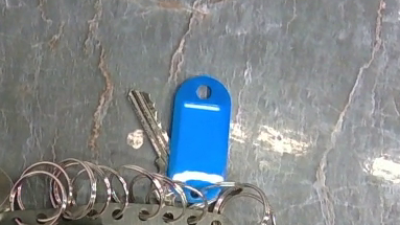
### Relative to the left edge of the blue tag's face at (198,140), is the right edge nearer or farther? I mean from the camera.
farther

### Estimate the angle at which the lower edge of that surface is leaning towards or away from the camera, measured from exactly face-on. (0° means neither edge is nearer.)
towards the camera by 5°

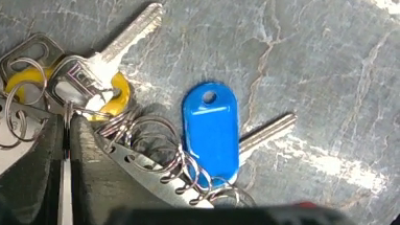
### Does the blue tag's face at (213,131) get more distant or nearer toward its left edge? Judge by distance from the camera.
nearer

